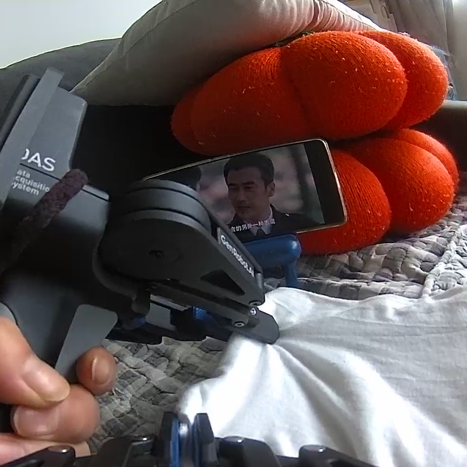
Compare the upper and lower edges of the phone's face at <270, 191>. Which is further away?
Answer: the upper edge
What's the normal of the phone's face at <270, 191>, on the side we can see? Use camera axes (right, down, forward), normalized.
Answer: (-0.12, -0.14, -0.98)
